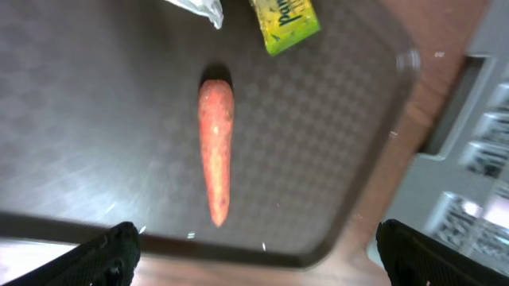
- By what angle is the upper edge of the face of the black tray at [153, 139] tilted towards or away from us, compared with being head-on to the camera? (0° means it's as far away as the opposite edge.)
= 15° towards us
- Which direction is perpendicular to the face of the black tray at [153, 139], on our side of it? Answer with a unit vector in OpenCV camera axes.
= [0.42, 0.27, -0.87]
